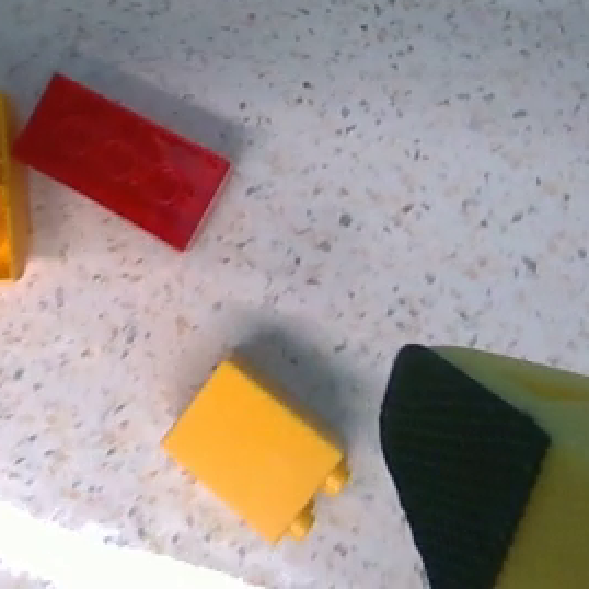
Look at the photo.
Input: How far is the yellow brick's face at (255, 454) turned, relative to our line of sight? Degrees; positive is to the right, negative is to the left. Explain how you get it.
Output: Normal (right, down, forward): (-0.04, 0.03, -1.00)
Result: -6
